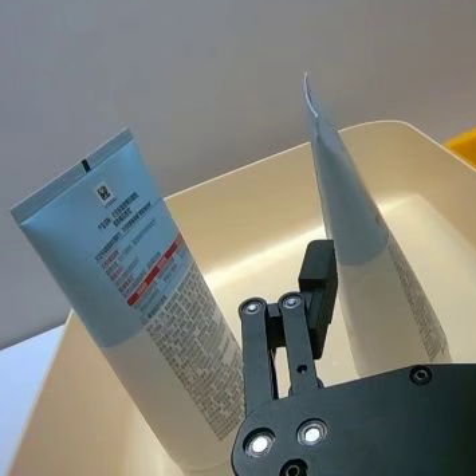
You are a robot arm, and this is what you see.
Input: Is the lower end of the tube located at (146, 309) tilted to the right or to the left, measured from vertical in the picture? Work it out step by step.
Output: Ends: lower (232, 463); upper (60, 154)
Result: to the right
